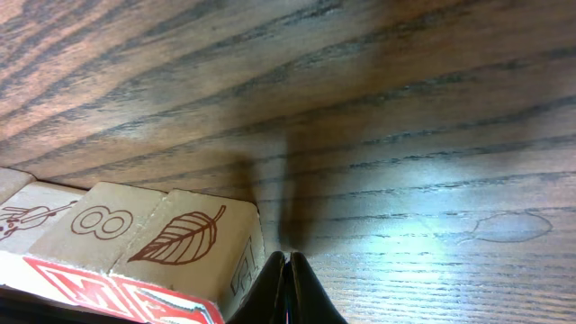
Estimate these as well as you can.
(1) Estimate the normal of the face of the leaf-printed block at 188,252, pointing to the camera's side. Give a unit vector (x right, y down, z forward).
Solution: [-0.08, -0.73, -0.68]
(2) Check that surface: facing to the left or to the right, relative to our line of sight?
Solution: Left
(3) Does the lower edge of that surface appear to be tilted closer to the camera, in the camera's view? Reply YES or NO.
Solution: YES
